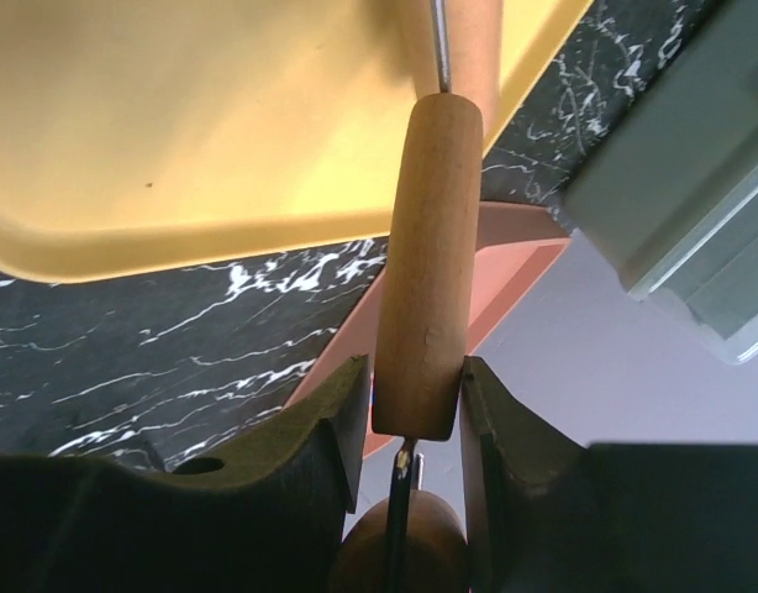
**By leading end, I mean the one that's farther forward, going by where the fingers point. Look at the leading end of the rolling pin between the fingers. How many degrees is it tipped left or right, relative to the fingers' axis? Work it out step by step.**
Ends: upper (460, 20); lower (410, 439)
Axis, lower to upper (right, down, forward): [0.14, -0.96, 0.26]
Fingers: [0.06, -0.76, 0.65]
Result: Right by 7°.

